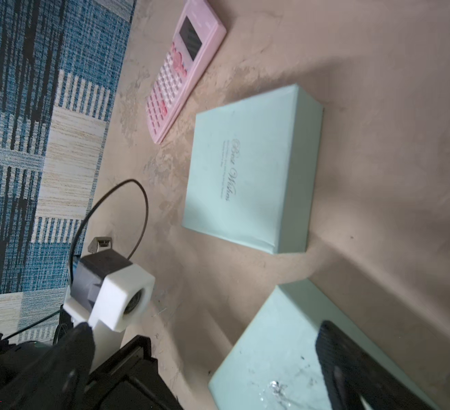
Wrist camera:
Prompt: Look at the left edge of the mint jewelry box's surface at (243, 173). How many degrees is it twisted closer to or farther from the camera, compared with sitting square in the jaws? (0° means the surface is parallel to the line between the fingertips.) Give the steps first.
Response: Normal (right, down, forward): [-0.68, -0.10, -0.73]
Line between the fingertips: [1.00, 0.01, 0.09]
Result: 48 degrees farther from the camera

